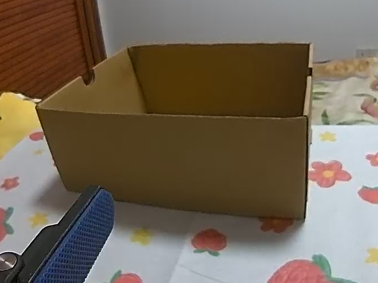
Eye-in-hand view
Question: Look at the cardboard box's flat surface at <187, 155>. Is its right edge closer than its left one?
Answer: yes

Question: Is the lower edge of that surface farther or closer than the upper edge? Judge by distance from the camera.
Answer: farther

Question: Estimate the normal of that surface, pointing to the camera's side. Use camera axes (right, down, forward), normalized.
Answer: x=-0.31, y=0.56, z=-0.77

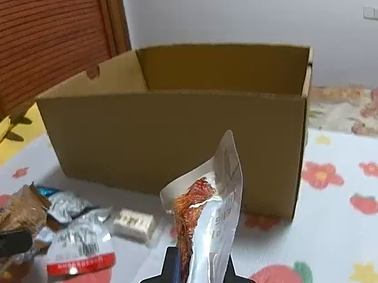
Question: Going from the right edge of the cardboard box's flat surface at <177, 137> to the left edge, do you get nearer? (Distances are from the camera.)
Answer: no

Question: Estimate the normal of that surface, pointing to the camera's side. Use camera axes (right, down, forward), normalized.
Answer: x=-0.39, y=0.51, z=-0.76

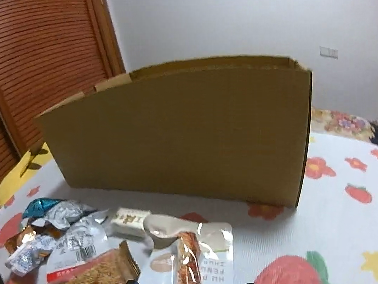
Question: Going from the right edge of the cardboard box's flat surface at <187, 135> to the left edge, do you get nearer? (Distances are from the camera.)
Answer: no

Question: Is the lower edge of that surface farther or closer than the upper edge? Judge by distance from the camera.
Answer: farther

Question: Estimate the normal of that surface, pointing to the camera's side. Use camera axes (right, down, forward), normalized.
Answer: x=-0.34, y=0.47, z=-0.81

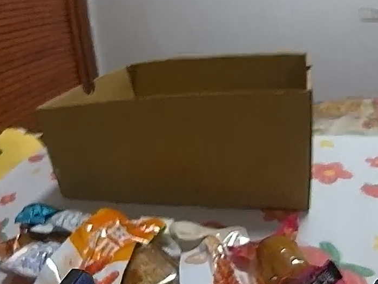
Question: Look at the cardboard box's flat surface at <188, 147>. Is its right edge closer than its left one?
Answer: yes

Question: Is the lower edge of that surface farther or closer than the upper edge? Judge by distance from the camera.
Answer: farther

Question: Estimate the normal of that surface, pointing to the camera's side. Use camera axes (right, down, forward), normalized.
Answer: x=-0.30, y=0.43, z=-0.85

